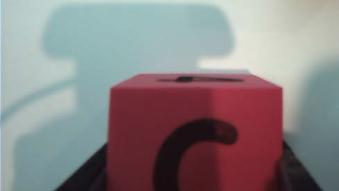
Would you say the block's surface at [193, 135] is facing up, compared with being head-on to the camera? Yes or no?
no
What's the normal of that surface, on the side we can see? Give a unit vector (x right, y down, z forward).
(-0.06, 0.11, -0.99)
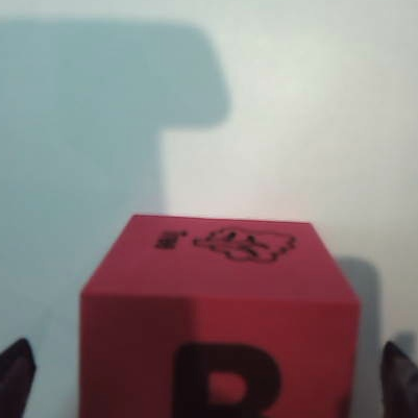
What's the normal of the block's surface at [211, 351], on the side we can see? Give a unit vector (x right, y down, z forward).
(-0.03, 0.22, -0.97)
